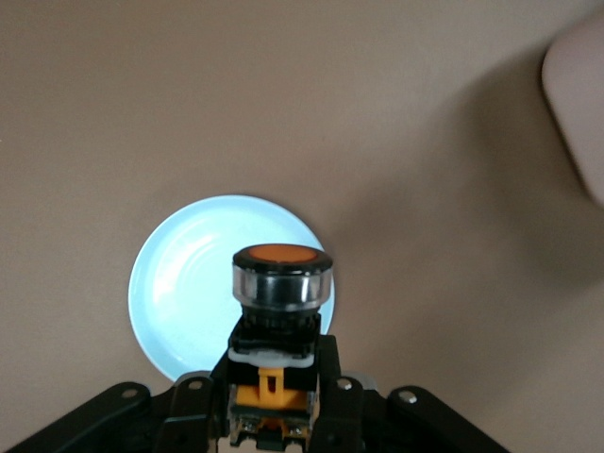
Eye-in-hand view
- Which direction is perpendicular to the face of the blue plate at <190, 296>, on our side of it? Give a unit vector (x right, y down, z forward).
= [0.16, 0.03, -0.99]
